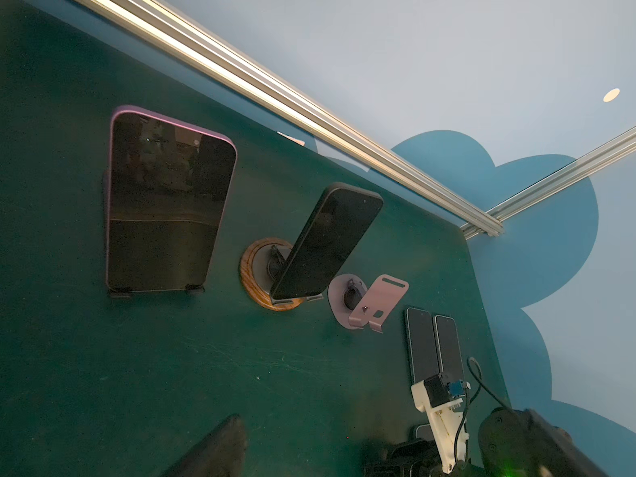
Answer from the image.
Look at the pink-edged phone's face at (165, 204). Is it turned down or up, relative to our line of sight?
down
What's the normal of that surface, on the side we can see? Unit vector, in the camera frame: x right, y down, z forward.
(0.37, 0.62, -0.69)
